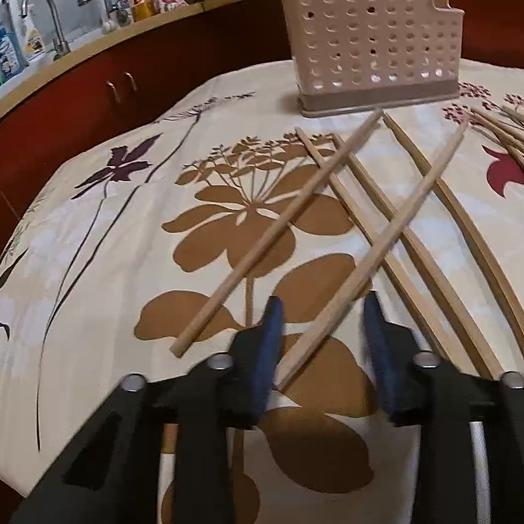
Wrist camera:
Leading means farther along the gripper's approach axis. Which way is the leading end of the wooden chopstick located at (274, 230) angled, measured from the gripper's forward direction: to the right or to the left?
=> to the right
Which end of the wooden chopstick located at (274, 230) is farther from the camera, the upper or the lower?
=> the upper end
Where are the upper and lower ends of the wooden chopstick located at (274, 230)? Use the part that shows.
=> (382, 109) and (173, 354)
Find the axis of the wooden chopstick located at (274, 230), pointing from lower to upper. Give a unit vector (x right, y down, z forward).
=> x=0.59, y=-0.72, z=0.37
